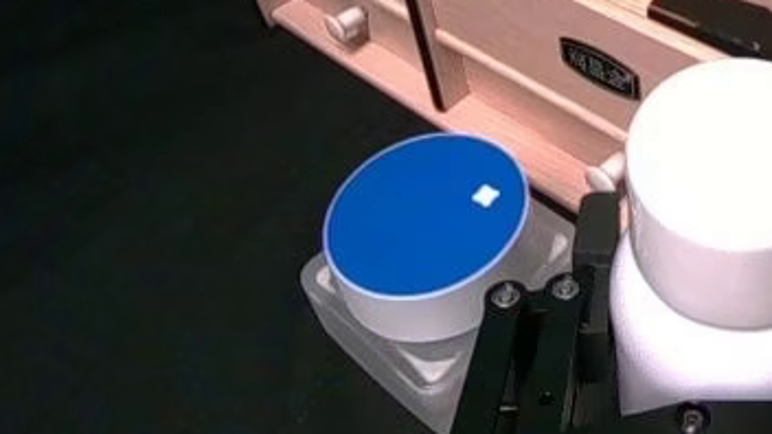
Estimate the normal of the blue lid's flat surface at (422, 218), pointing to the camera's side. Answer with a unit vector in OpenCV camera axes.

x=-0.25, y=-0.62, z=-0.74

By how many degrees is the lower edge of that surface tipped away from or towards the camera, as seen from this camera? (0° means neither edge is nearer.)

towards the camera by 40°

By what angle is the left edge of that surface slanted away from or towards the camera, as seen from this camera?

away from the camera by 17°

